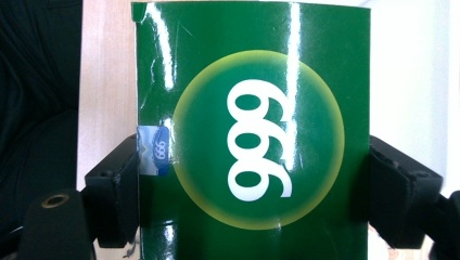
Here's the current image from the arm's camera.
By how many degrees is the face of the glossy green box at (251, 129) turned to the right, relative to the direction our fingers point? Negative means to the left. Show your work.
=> Normal (right, down, forward): (0.04, 0.05, -1.00)
Fingers: (-0.01, -0.31, 0.95)
Result: 2
